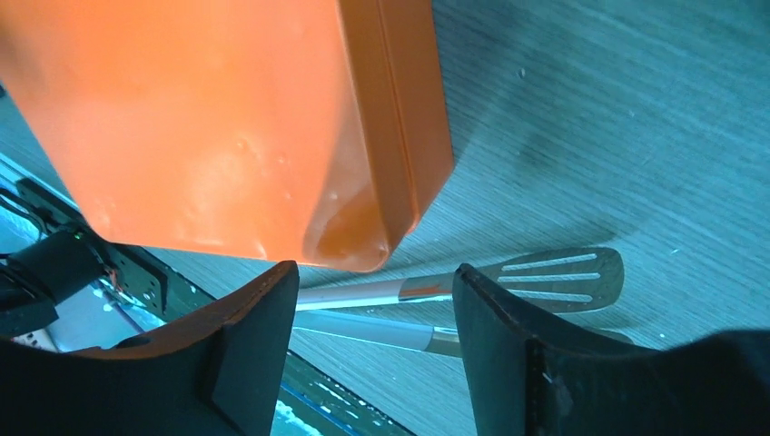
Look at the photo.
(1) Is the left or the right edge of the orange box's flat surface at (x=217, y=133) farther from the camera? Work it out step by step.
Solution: Normal (right, down, forward): (-0.42, 0.47, -0.78)
Result: Left
